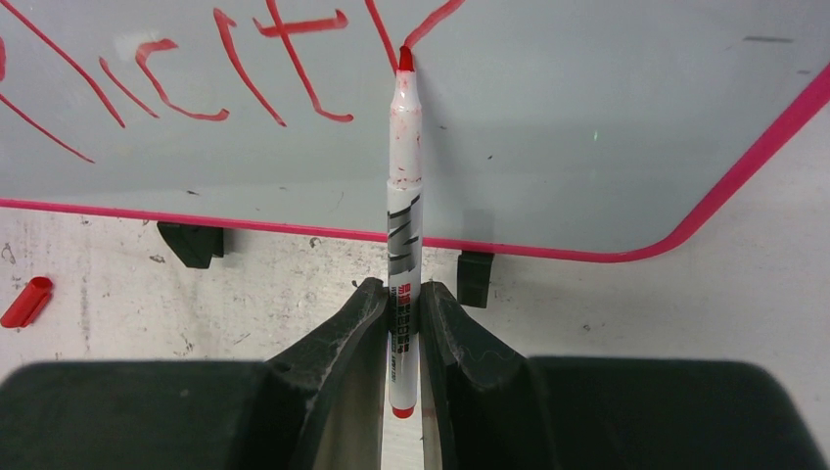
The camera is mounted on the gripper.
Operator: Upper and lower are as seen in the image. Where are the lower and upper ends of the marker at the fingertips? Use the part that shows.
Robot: (403, 417) and (405, 46)
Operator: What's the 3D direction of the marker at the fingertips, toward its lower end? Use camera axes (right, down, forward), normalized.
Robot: x=-0.02, y=0.92, z=0.39
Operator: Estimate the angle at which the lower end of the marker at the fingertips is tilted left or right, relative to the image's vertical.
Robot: 0 degrees.
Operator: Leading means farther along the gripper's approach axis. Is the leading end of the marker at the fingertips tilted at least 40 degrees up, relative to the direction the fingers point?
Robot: Yes.
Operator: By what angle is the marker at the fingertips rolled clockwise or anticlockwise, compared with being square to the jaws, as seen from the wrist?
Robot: Clockwise by 1 degree.
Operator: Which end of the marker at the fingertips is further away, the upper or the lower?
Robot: Lower.
